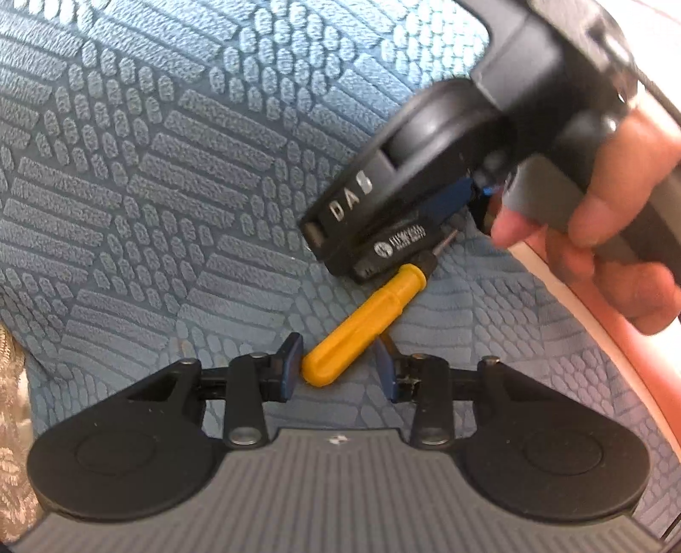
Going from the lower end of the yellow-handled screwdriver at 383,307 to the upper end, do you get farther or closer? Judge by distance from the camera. Farther.
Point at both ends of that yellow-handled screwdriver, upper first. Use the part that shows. 456,230 and 306,380
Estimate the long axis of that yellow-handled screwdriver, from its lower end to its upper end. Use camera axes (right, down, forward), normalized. (0.66, -0.54, 0.52)
